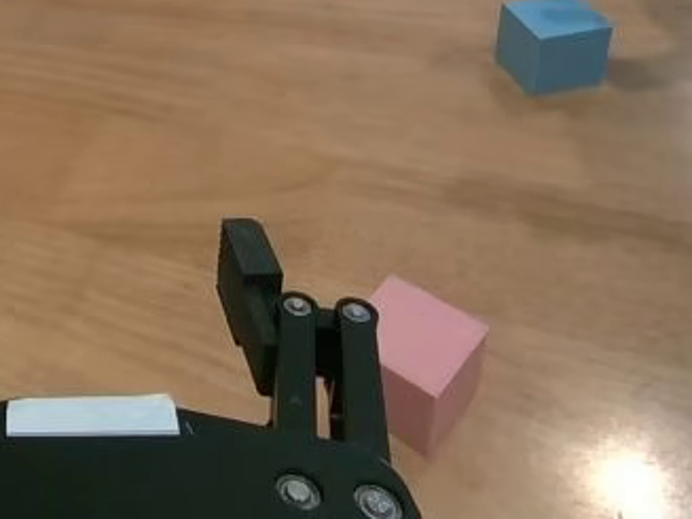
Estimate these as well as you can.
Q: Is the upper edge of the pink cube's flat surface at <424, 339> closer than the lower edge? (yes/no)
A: No.
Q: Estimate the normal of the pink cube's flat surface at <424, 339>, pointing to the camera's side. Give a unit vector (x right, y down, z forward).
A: [0.07, -0.65, -0.76]
